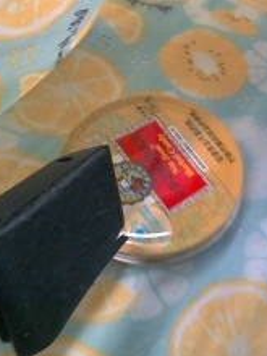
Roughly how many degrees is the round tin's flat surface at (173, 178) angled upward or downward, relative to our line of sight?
up by 27°
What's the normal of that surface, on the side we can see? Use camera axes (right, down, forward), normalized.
x=-0.10, y=-0.46, z=-0.88
